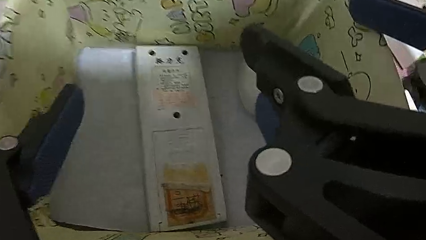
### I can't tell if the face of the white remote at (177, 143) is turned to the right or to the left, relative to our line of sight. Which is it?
To the right.

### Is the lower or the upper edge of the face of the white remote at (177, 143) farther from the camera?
The upper edge.

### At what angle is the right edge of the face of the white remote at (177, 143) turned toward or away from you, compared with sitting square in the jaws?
7° away from me.

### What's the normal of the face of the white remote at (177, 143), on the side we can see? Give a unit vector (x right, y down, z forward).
(0.29, -0.27, -0.92)

